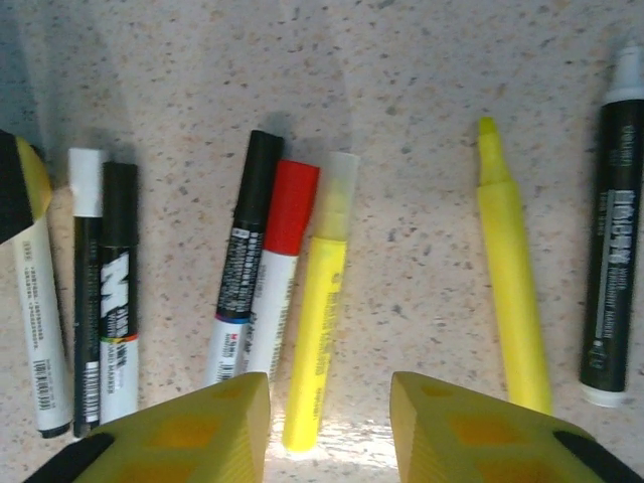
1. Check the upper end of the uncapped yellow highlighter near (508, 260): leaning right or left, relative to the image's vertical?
left
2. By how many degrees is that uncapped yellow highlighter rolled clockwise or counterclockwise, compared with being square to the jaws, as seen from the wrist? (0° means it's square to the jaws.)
counterclockwise by 10°
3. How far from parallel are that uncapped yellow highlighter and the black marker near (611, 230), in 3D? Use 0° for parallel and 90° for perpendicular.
11°
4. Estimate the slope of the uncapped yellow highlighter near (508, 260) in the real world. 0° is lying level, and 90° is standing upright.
1°
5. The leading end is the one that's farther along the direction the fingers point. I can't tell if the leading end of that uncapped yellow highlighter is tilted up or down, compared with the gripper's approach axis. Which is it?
up
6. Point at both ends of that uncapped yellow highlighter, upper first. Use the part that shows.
(485, 116) and (532, 413)
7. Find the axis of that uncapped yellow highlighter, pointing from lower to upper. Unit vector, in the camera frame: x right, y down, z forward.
[-0.17, -0.98, -0.03]
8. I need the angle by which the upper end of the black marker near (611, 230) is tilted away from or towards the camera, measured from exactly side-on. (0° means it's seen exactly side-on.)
0°
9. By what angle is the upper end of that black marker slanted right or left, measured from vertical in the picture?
right by 3°
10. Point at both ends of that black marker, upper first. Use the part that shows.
(621, 46) and (602, 406)
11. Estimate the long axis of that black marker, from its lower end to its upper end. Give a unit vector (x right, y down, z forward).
[0.01, -1.00, -0.04]
